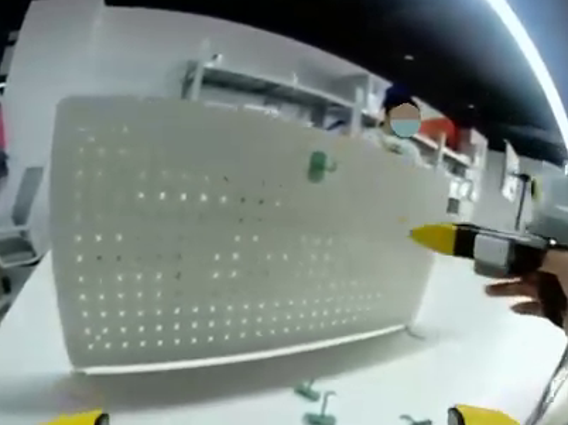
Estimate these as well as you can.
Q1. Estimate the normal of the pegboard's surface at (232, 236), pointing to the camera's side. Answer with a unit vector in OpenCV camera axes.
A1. [0.47, 0.20, -0.86]

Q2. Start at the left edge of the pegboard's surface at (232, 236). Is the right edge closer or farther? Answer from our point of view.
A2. Farther.

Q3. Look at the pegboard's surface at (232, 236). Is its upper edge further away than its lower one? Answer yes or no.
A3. No.

